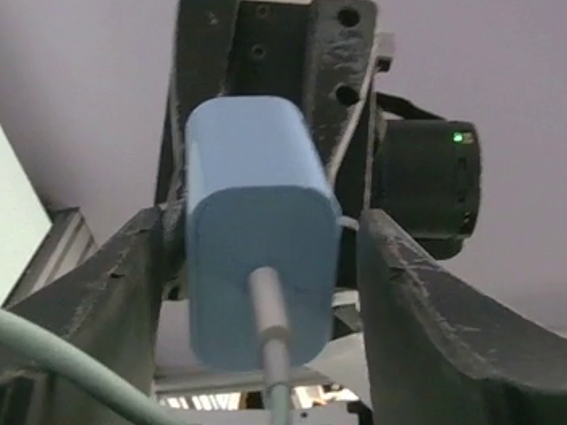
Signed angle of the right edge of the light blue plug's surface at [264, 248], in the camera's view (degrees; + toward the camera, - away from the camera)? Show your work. Normal (right, down, forward): x=0.05, y=0.41, z=-0.91
Result: -2
